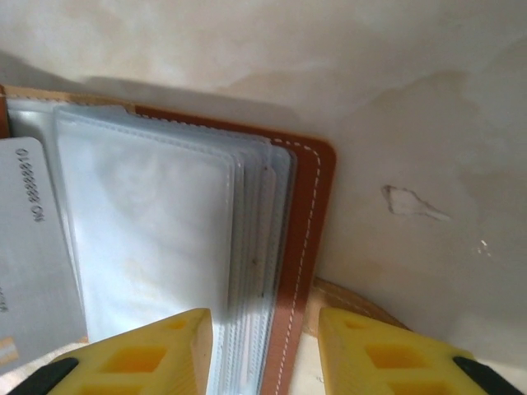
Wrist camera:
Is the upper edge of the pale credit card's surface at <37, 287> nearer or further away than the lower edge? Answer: nearer
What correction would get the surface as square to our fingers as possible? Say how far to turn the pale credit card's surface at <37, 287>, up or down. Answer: turn it 5° up
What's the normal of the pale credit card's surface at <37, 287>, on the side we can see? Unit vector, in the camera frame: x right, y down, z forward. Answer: (0.55, 0.41, -0.73)
